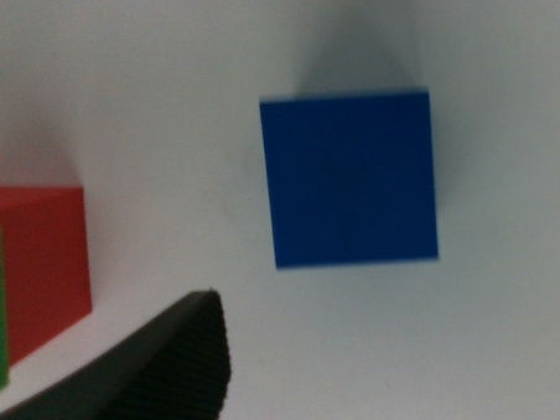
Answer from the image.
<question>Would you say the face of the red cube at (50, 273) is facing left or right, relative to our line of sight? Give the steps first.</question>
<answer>Normal (right, down, forward): (0.94, 0.03, -0.34)
Result: Right</answer>
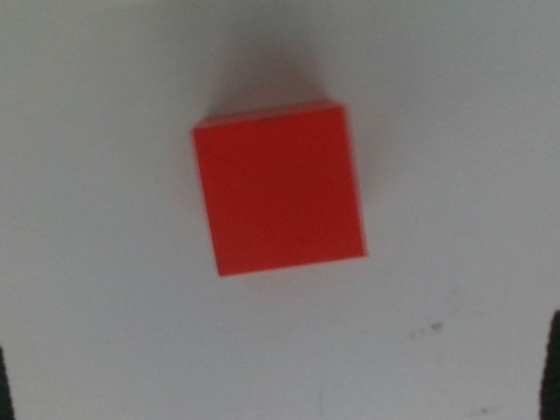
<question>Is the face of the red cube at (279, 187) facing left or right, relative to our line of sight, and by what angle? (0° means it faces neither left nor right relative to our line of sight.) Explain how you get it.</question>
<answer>Normal (right, down, forward): (0.00, 0.21, -0.98)
Result: 0 degrees</answer>
